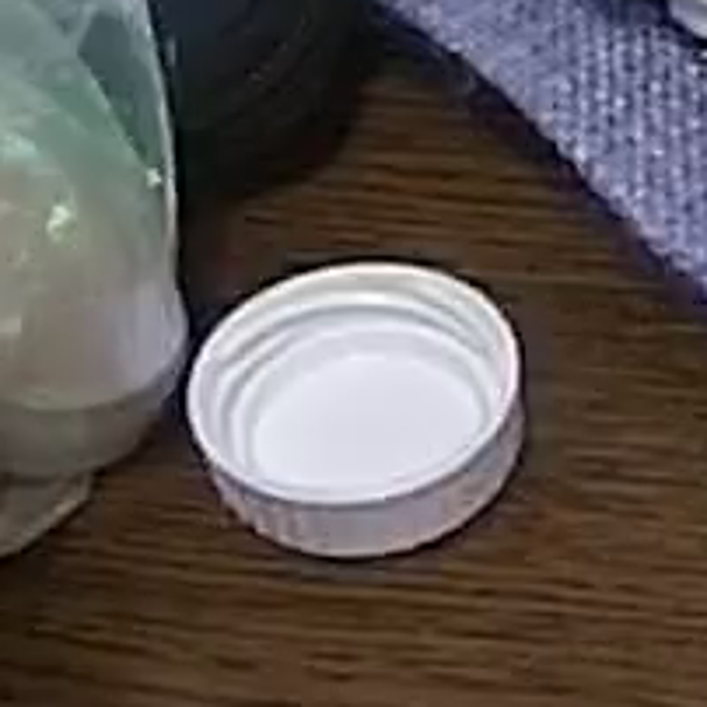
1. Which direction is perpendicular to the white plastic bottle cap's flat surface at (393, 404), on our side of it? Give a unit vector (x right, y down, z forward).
[-0.18, -0.58, -0.79]
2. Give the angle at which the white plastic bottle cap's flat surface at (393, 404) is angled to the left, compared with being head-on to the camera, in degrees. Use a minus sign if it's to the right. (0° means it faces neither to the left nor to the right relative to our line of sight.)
12
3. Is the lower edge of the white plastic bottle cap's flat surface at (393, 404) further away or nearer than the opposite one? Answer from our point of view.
nearer
